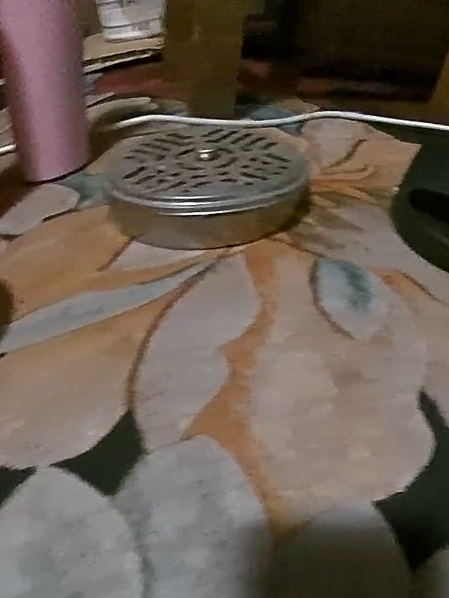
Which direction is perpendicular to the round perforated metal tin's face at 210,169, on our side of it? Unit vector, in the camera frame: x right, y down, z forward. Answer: x=0.02, y=-0.75, z=-0.66
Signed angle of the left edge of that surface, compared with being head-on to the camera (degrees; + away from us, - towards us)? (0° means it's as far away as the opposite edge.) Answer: -2
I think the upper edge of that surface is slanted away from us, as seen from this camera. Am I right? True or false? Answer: true
